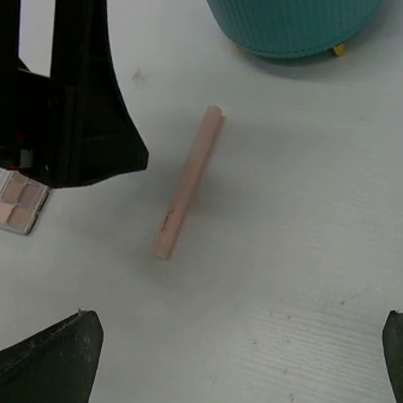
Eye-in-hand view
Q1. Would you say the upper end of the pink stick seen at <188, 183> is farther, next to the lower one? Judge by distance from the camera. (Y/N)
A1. Y

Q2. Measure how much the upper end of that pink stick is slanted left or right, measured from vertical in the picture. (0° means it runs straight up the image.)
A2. 21 deg right

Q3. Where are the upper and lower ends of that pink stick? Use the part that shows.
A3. <217, 106> and <159, 258>

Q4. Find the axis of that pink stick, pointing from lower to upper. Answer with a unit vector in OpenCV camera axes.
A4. (0.33, -0.88, 0.35)

